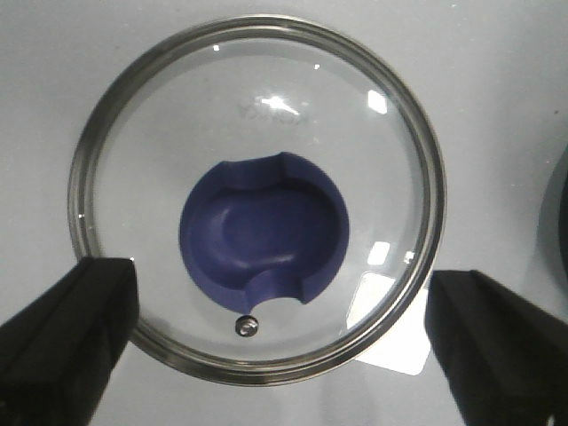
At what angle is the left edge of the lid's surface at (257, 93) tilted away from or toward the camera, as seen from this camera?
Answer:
0°
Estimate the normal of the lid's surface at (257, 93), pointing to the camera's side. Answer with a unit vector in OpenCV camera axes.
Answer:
(0.07, 0.17, -0.98)
